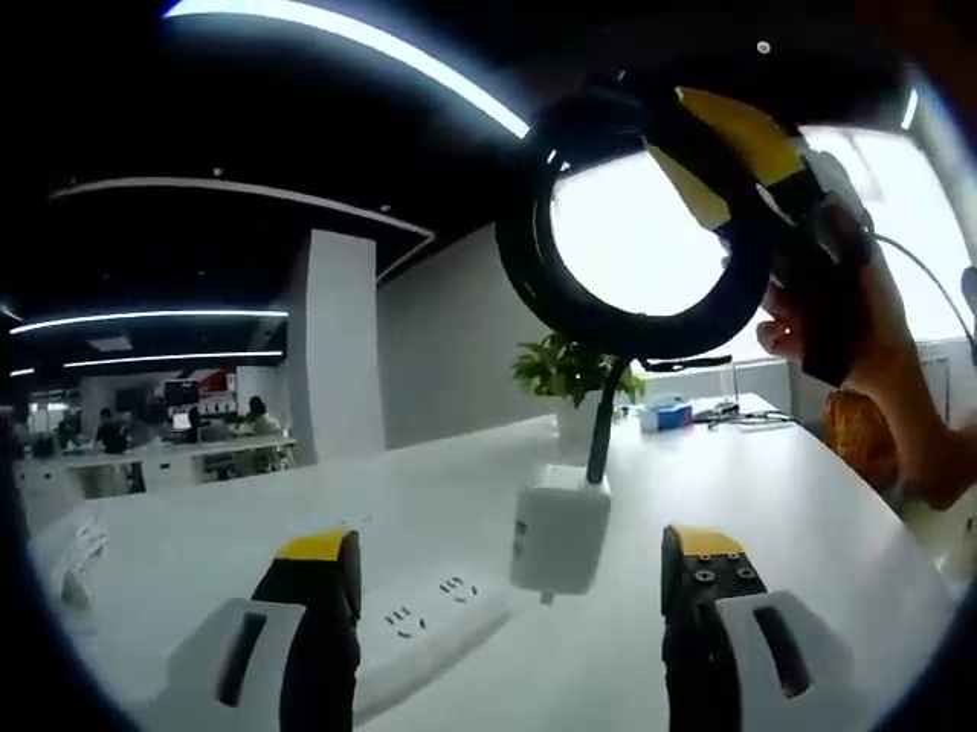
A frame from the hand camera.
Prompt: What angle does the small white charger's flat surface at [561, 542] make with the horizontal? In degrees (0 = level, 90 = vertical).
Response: 87°

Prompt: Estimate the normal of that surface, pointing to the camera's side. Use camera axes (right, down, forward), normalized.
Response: (-0.27, -0.10, -0.96)

